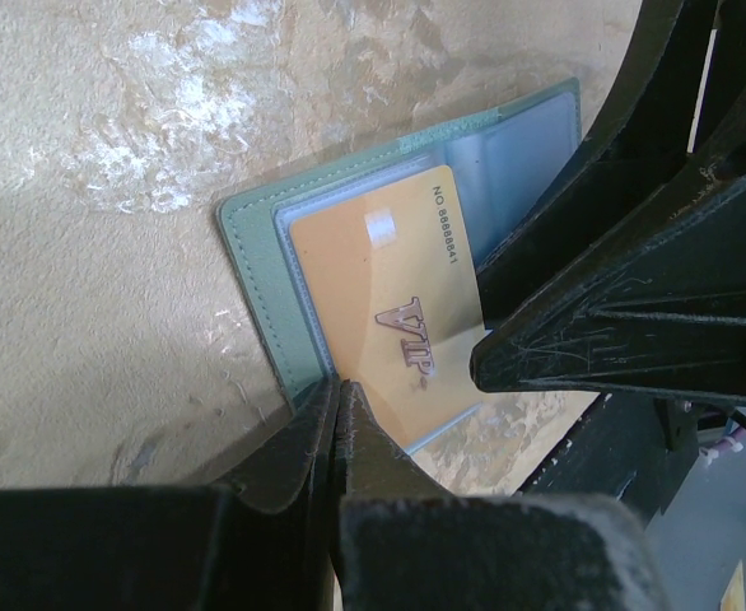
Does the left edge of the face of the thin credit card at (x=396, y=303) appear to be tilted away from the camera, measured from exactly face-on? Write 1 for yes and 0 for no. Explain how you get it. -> Normal (right, down, forward): [0.43, 0.22, -0.88]
Result: 0
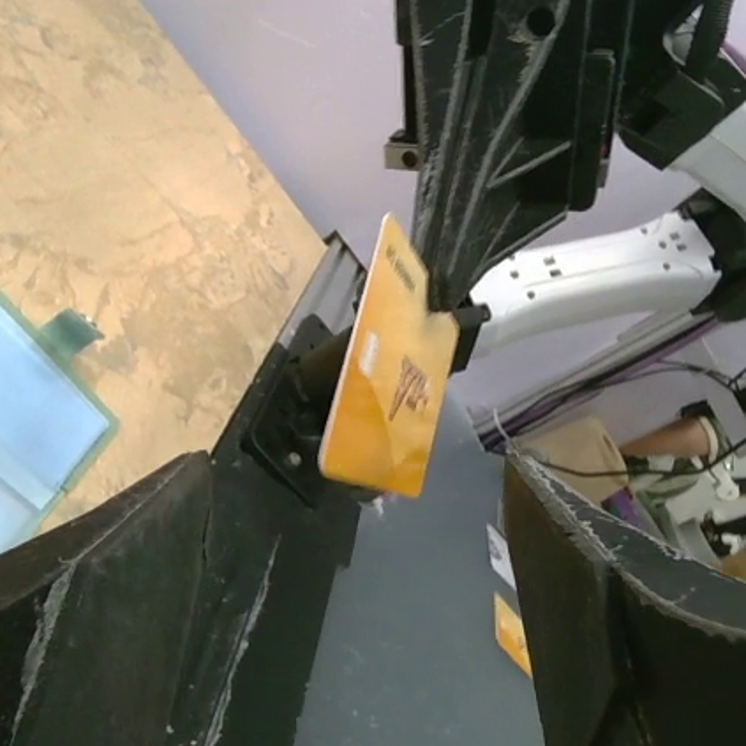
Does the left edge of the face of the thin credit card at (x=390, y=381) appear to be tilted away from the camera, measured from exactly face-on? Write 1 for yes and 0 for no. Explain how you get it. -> Normal (right, down, forward): [0.90, 0.12, -0.42]
Result: 0
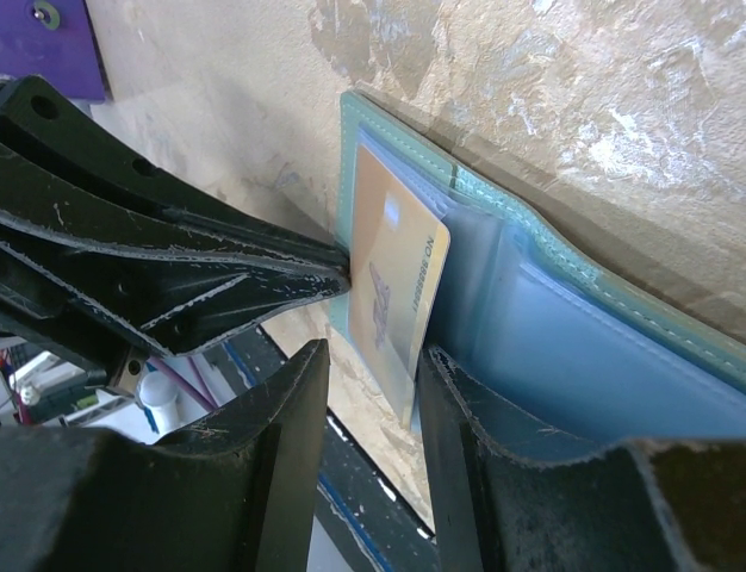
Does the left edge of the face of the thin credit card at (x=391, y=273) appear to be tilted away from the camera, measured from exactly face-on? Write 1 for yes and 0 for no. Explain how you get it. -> Normal (right, down, forward): [-0.89, 0.22, -0.41]
Result: 1
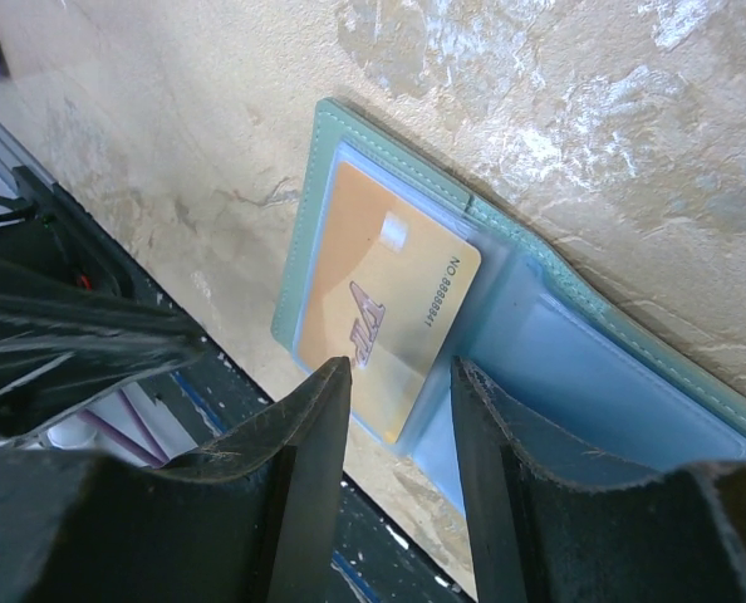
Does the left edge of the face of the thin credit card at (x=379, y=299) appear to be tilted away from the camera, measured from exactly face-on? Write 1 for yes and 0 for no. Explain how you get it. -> Normal (right, down, forward): [-0.69, 0.32, -0.65]
Result: 1
